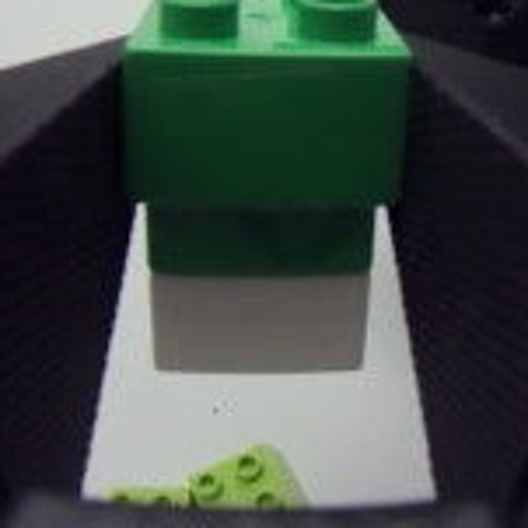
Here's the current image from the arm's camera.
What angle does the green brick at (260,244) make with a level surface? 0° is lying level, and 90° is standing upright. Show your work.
Ends: left (147,242); right (372,240)
Axis, right to left (right, down, forward): x=-1.00, y=0.01, z=-0.01
Up: x=-0.35, y=-0.42, z=-0.84
Result: 21 degrees
